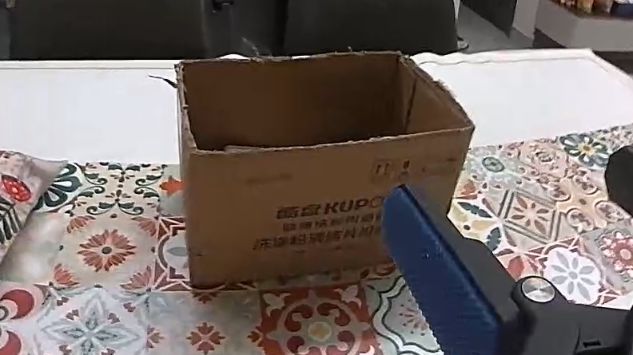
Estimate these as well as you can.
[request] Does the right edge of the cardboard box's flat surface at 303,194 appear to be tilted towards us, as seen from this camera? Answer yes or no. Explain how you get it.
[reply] Normal (right, down, forward): (0.26, 0.63, -0.73)
Result: No.
